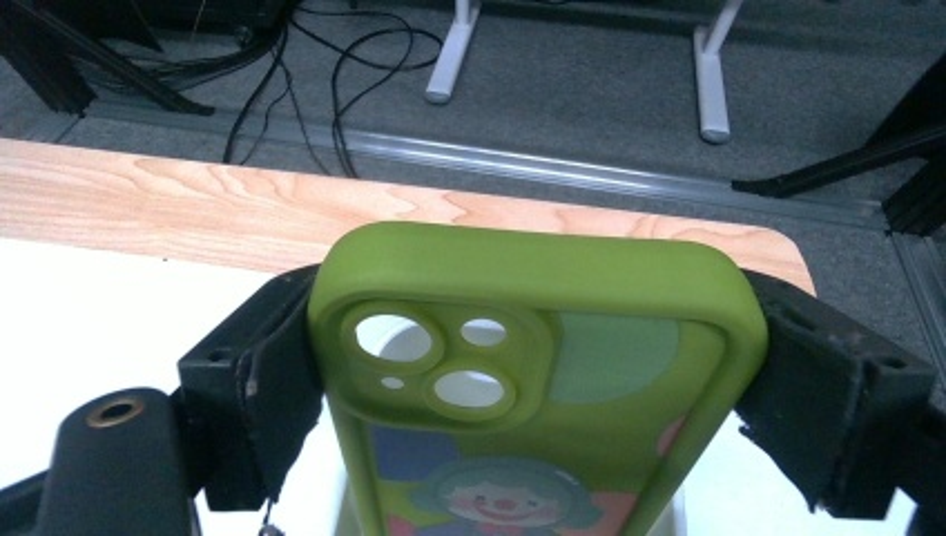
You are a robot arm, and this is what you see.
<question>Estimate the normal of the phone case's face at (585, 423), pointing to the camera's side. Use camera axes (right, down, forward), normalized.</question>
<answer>[-0.05, 0.60, -0.80]</answer>
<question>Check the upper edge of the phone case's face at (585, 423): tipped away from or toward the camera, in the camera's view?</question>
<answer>Toward.</answer>
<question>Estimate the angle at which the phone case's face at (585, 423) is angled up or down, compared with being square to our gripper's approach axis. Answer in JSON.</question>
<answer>{"direction": "down", "degrees": 19}</answer>
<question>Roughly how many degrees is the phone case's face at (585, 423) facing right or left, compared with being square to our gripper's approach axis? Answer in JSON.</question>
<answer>{"direction": "left", "degrees": 3}</answer>
